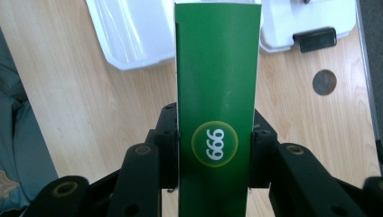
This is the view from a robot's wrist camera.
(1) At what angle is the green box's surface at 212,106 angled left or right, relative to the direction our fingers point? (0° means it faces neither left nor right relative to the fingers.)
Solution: Left by 1°.
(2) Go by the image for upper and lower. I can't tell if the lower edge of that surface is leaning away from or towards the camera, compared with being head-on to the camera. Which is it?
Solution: Away.
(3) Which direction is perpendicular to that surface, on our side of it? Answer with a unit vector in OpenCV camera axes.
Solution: [-0.01, 0.21, -0.98]
